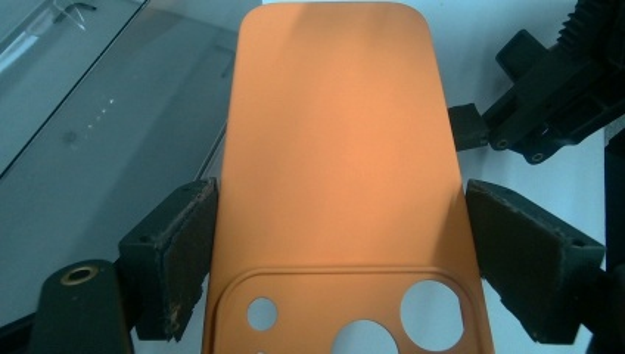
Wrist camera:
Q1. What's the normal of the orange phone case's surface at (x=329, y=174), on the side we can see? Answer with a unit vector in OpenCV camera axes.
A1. x=0.01, y=-0.40, z=-0.92

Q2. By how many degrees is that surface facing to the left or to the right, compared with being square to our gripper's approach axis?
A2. right by 1°

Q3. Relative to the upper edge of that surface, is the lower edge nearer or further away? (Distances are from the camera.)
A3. nearer

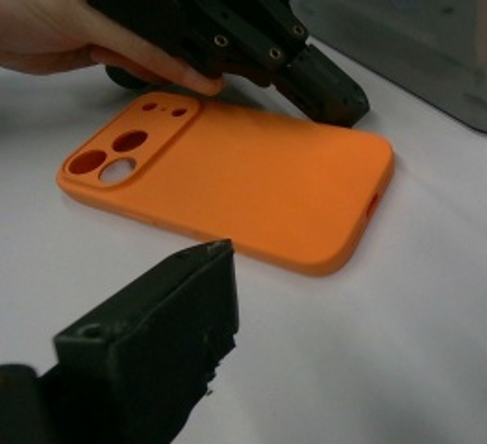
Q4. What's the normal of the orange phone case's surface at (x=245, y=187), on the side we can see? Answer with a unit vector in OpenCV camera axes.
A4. x=-0.34, y=-0.60, z=-0.73

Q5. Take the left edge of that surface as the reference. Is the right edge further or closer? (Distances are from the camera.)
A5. closer

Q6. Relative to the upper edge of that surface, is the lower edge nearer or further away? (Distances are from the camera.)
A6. nearer

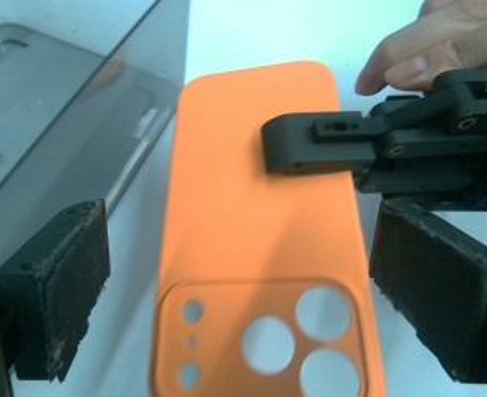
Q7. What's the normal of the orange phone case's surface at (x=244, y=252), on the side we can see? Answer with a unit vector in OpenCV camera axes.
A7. x=-0.01, y=-0.44, z=-0.90

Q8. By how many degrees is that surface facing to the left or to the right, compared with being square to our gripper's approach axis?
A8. left by 8°

